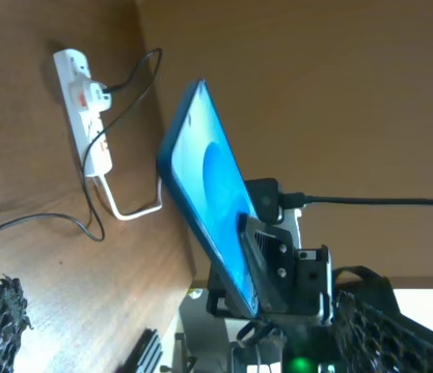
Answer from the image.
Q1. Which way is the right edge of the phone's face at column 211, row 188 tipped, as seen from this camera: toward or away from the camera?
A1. away from the camera

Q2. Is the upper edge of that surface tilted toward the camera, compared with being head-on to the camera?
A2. nope

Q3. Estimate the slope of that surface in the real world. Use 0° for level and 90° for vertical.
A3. 8°

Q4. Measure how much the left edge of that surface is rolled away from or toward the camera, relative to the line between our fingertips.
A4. toward the camera by 63°

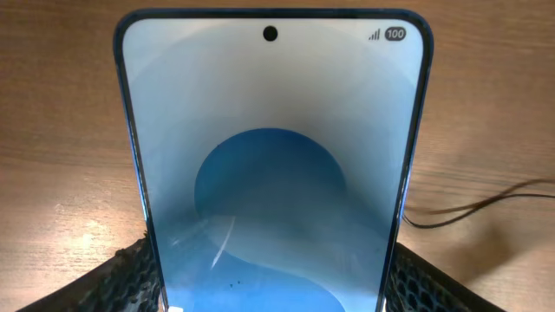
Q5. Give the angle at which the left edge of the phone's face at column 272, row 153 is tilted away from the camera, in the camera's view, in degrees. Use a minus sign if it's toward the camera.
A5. 2

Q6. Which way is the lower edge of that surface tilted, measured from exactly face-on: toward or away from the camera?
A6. away from the camera

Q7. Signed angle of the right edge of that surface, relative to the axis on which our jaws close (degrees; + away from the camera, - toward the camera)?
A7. -1

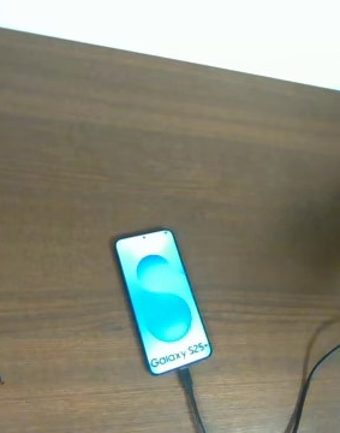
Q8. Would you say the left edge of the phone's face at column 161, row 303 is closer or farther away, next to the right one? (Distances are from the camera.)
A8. closer

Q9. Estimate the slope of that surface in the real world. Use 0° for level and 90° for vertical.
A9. 1°

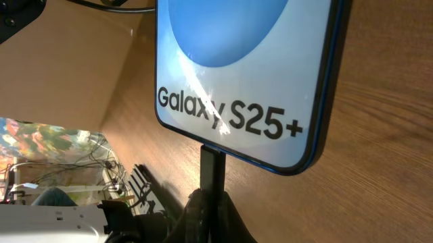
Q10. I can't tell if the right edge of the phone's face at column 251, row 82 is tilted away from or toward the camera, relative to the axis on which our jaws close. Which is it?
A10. toward the camera

